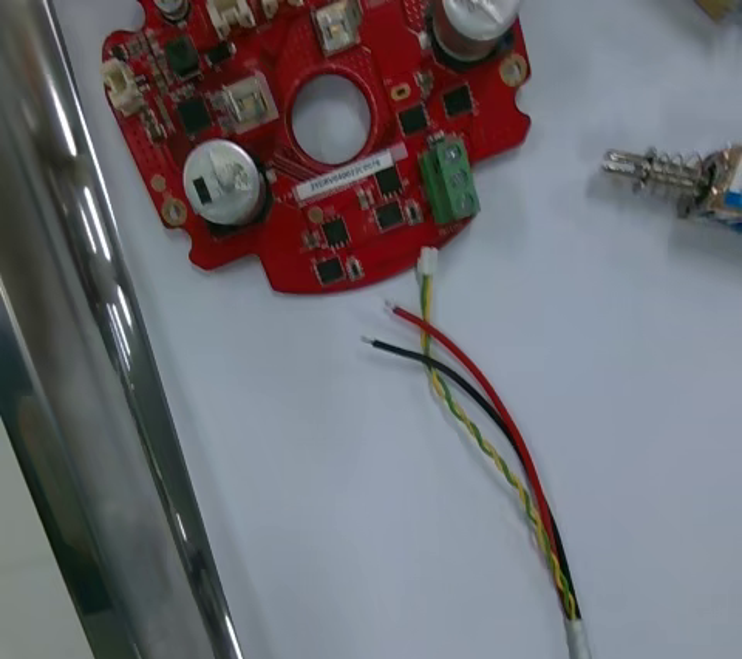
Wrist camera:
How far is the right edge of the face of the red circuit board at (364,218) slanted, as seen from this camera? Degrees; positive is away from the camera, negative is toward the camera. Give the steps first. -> Normal (right, down, forward): (0.06, 0.11, -0.99)
Result: 3
